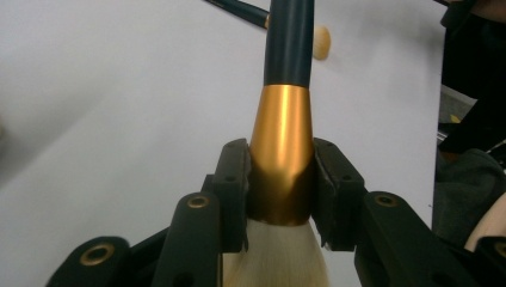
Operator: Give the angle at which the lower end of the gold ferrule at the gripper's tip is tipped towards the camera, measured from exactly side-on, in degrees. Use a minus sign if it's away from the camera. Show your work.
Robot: Ends: lower (280, 225); upper (284, 85)
Axis, upper to lower (right, down, forward): (-0.04, 0.99, -0.11)
Result: 5
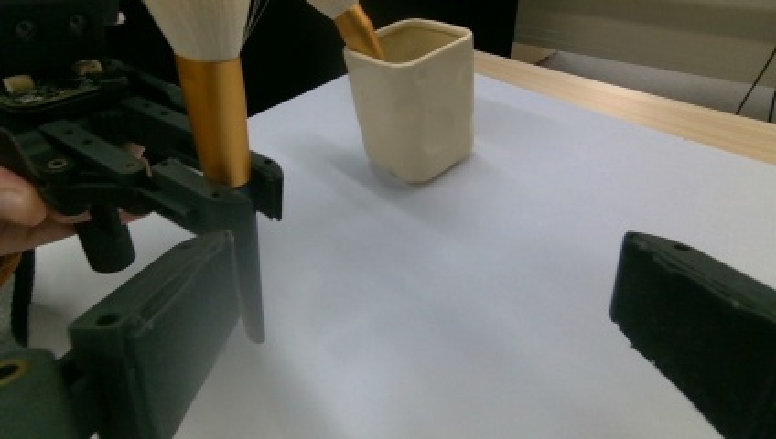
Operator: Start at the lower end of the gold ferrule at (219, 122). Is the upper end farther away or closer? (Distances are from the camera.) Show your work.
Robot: Ends: upper (204, 53); lower (232, 186)
Axis, lower to upper (right, down, forward): (0.09, -0.74, -0.67)
Result: closer
